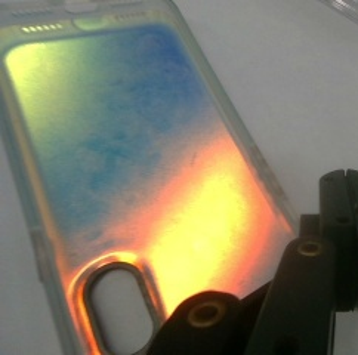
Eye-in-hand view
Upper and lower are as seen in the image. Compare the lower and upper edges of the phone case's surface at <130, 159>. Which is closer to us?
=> Lower
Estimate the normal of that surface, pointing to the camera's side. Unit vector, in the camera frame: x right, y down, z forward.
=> [-0.07, -0.45, -0.89]
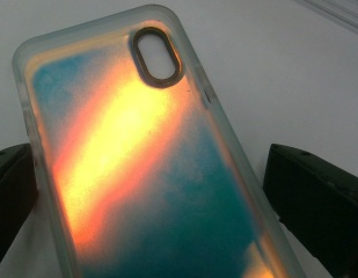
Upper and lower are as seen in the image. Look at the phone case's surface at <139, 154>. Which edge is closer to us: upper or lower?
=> Lower
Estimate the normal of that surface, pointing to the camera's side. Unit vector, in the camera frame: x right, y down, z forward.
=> [0.20, -0.29, -0.94]
